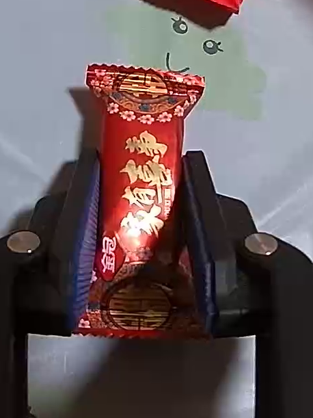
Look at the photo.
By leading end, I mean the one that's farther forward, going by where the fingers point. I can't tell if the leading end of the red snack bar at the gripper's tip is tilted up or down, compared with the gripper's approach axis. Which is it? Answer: up
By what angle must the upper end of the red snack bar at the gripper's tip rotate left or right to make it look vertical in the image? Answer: turn it 2° left
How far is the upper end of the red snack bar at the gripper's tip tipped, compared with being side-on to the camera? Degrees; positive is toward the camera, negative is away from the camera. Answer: -17
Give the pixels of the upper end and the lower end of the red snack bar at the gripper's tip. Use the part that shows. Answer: (144,66) and (136,336)
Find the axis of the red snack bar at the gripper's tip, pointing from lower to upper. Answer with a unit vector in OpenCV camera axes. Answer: [0.01, -0.97, 0.26]
